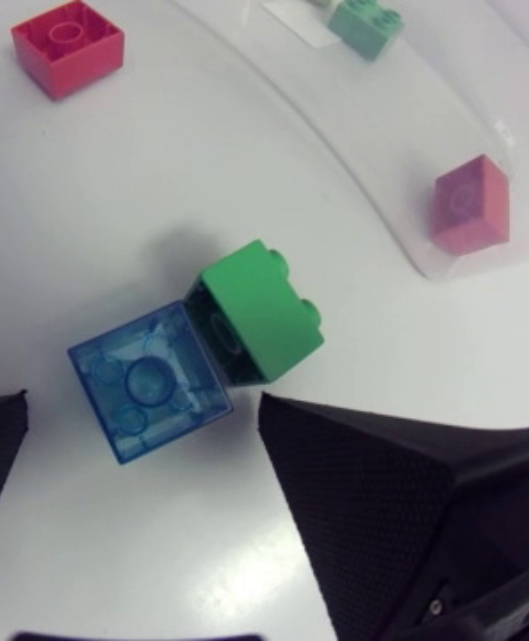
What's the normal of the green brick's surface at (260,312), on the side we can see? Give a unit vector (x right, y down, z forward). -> (0.36, -0.18, -0.92)
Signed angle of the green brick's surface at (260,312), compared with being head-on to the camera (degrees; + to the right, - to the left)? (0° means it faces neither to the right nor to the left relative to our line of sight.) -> 21
